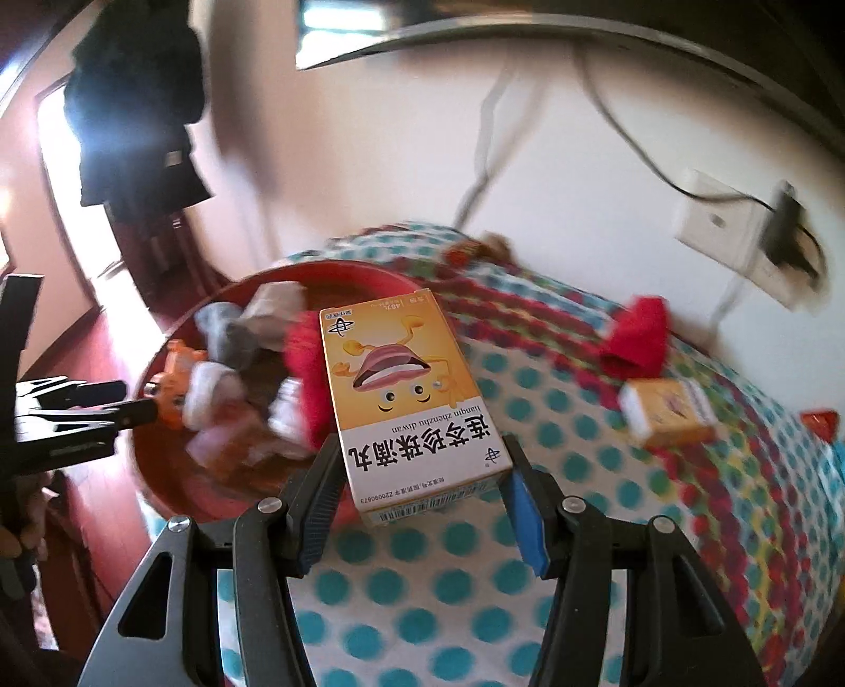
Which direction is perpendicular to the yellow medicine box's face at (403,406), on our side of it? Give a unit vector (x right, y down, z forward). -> x=-0.01, y=-0.66, z=-0.75
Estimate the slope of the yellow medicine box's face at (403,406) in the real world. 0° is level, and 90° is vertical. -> 7 deg
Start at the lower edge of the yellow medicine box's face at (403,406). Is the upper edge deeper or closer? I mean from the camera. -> deeper
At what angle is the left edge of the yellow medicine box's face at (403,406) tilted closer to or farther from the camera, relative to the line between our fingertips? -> farther from the camera by 1 deg
